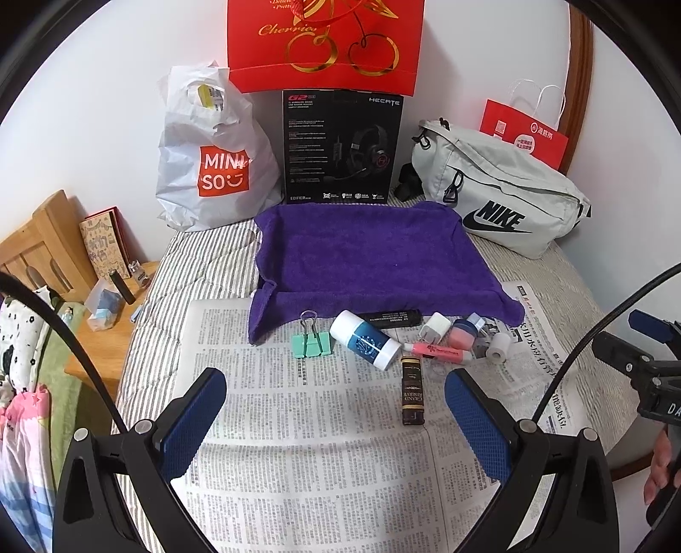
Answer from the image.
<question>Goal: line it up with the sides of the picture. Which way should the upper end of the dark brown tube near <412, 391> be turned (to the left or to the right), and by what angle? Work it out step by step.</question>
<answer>Ends: upper <410, 356>; lower <413, 425>
Result: turn it 2° right</answer>
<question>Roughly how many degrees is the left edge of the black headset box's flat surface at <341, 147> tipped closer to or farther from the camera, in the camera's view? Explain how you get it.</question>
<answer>Normal (right, down, forward): x=0.13, y=0.71, z=-0.70
Result: 8° closer</answer>
